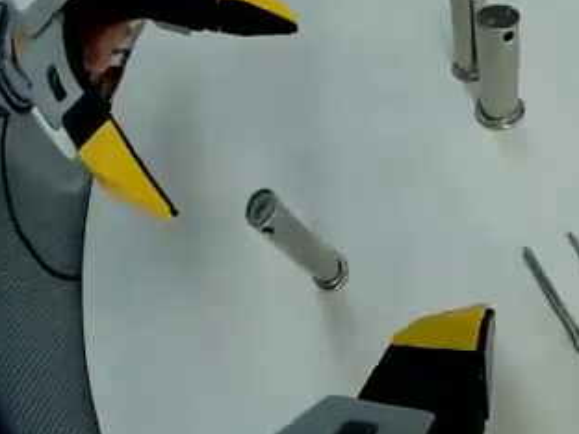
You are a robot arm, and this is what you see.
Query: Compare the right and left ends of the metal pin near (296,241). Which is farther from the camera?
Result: right
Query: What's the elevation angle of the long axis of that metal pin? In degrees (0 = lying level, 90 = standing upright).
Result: 89°
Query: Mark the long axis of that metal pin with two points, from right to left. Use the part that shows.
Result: (343,282) and (251,198)
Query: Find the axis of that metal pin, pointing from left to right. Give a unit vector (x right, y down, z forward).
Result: x=0.45, y=0.43, z=0.78
